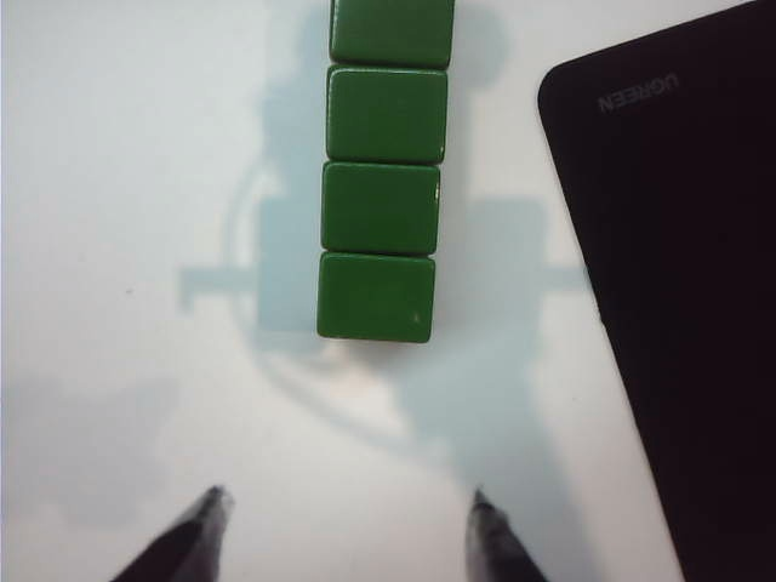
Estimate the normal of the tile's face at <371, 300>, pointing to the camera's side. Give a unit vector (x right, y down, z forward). [0.00, 0.11, -0.99]
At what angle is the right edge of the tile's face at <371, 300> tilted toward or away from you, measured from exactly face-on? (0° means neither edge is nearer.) Toward by 2 deg.
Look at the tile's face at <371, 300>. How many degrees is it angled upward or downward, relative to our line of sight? Down by 7 deg.
